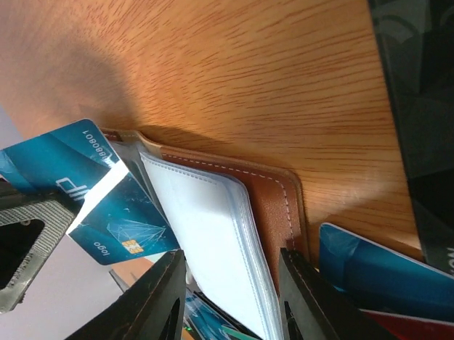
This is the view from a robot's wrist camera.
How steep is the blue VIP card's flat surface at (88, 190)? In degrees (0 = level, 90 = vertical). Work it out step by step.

Normal (right, down, forward): (0.01, 0.60, -0.80)
Up: (-0.68, 0.51, -0.53)
Result: 44°

